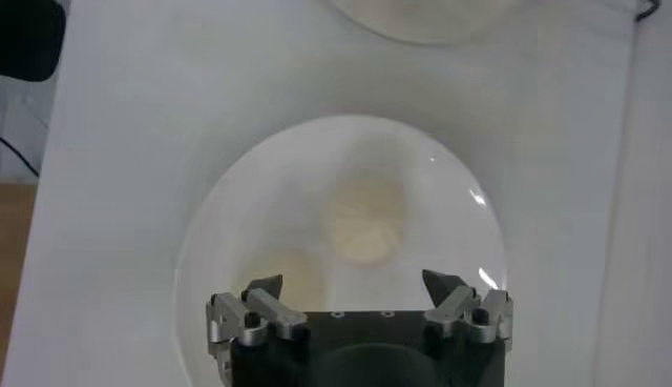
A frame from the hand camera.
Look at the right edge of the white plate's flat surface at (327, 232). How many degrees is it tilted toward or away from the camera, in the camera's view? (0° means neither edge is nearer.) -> 14 degrees away
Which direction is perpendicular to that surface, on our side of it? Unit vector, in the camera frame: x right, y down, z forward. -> [0.27, 0.03, -0.96]
